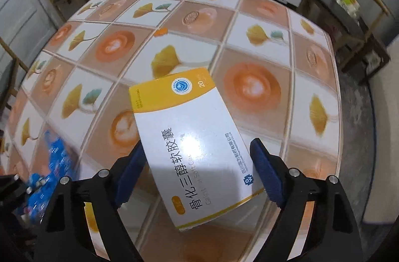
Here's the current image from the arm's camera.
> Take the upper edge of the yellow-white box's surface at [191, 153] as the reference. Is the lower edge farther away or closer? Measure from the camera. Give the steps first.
Normal (right, down, forward): x=0.09, y=-0.29, z=-0.95
Result: closer
